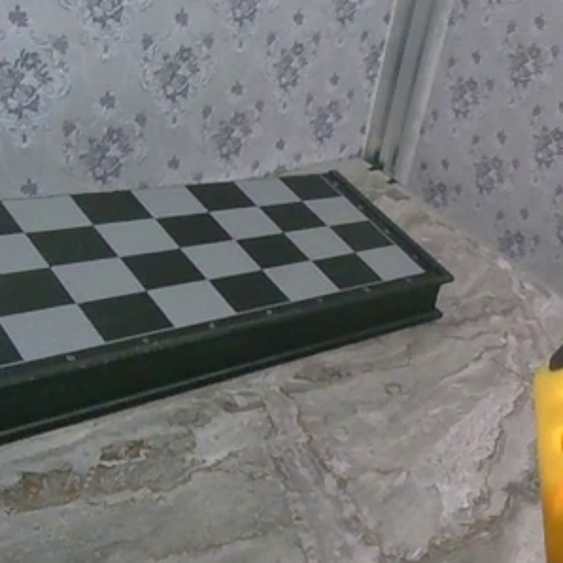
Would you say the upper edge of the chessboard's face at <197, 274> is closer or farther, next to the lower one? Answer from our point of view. Farther
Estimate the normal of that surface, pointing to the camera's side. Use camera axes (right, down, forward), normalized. x=0.13, y=-0.80, z=-0.58
